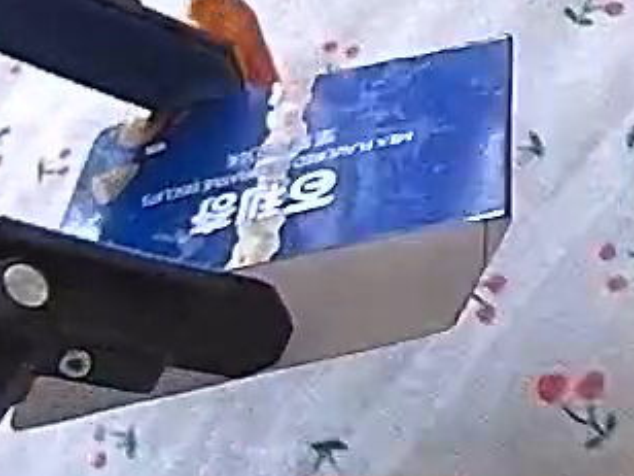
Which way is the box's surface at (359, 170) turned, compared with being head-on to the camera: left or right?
left
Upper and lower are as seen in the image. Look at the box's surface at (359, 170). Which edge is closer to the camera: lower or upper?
lower
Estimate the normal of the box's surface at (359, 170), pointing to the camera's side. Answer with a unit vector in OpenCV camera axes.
[-0.35, -0.75, -0.56]
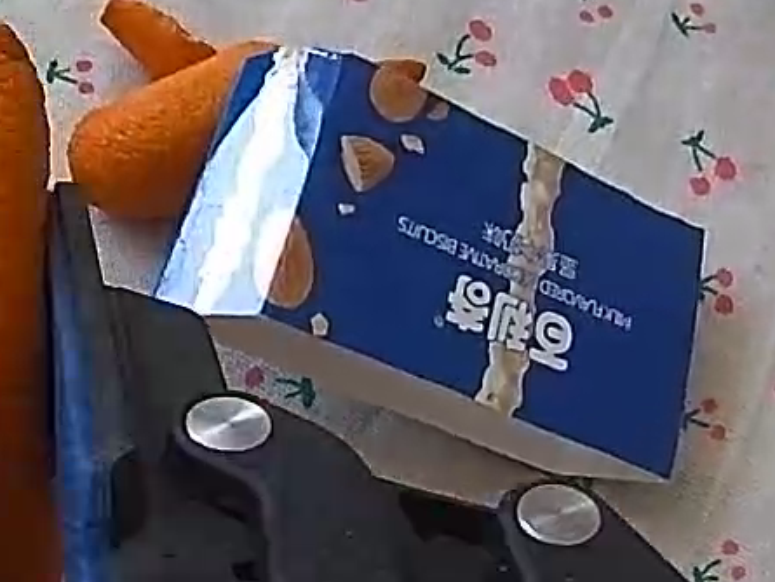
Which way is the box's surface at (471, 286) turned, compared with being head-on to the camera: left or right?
right
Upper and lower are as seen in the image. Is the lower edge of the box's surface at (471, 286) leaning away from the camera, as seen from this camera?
no
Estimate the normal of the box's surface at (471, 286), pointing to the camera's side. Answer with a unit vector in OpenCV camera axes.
[0.43, -0.27, -0.86]
